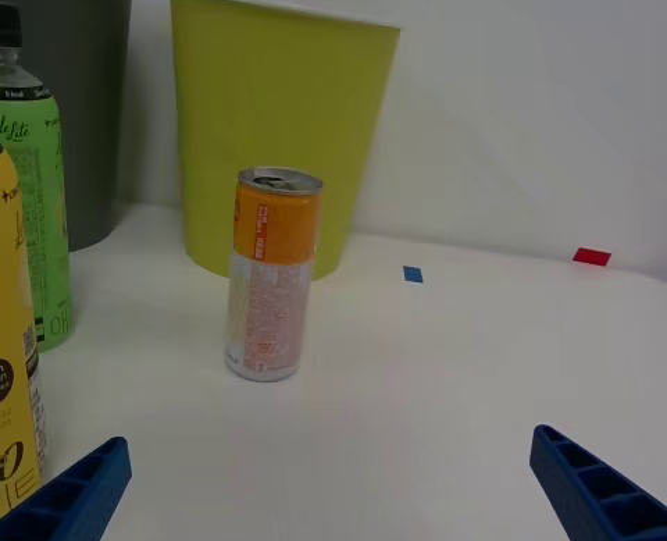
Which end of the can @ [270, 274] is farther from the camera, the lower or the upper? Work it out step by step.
Ends: upper [277, 167]; lower [262, 380]
Axis, lower to upper (right, down, forward): [0.11, -0.91, -0.41]
Result: lower

